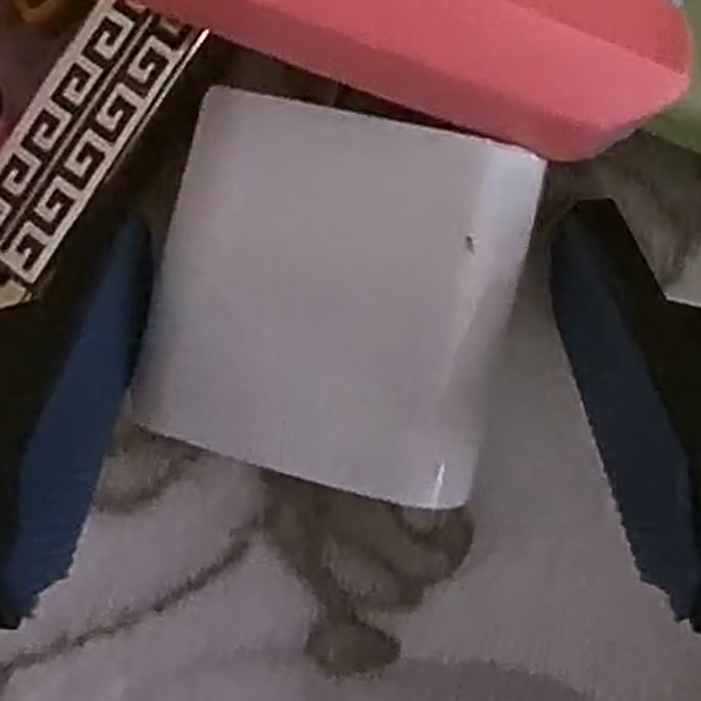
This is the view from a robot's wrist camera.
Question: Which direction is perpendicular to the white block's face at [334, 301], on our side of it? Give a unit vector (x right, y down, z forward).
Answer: [-0.14, 0.11, -0.98]

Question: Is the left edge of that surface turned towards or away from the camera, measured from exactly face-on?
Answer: Away.

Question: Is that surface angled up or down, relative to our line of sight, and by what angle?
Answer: 3° down.

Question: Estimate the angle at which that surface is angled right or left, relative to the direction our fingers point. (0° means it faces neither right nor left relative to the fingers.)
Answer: 10° left.

